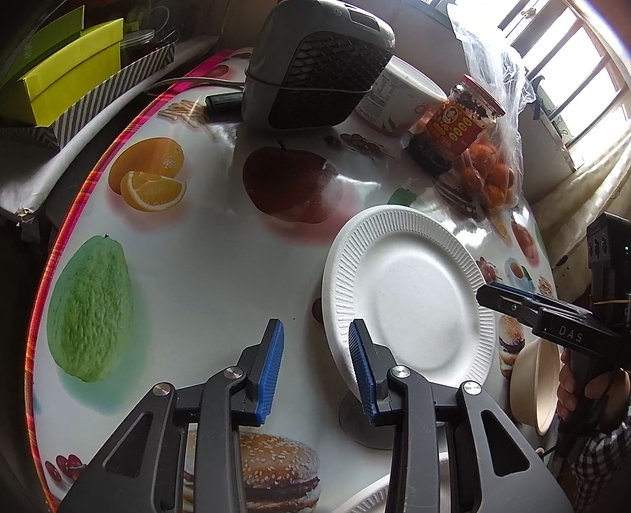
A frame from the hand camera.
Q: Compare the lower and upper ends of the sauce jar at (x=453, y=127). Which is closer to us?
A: upper
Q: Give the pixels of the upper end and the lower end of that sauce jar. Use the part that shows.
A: (x=486, y=91) and (x=419, y=164)
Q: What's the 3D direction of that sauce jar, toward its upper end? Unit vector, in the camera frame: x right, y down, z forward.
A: (0.34, -0.42, -0.84)
